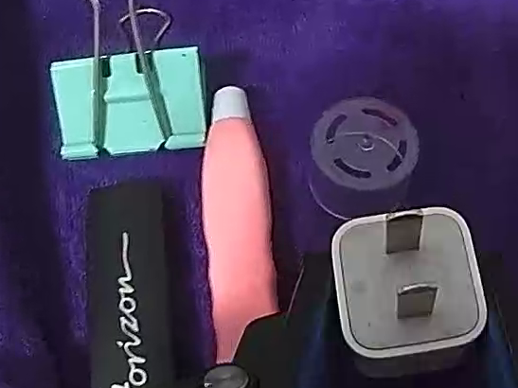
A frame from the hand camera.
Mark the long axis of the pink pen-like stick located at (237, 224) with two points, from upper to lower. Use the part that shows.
(234, 87) and (246, 361)

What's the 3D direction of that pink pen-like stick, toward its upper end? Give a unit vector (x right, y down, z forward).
(-0.04, -0.90, 0.43)

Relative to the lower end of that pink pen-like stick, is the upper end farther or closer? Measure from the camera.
Farther.

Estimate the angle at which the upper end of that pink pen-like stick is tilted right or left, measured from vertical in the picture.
Left by 3°.

